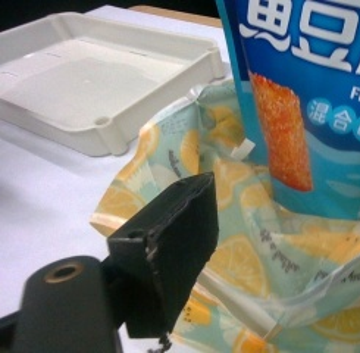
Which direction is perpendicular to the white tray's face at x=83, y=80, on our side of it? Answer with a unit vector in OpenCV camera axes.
[-0.30, -0.69, -0.66]
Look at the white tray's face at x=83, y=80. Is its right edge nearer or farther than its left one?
nearer
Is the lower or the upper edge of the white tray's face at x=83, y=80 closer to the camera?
the lower edge
